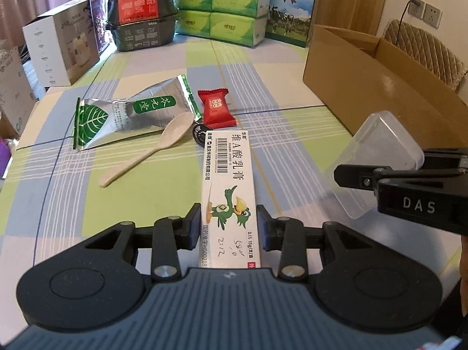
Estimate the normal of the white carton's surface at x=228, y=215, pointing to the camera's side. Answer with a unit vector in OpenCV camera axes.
(-0.01, -0.50, -0.86)
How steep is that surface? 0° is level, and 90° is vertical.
7 degrees
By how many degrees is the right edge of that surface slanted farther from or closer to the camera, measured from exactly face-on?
closer by 2 degrees
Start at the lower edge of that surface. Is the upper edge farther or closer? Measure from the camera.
farther
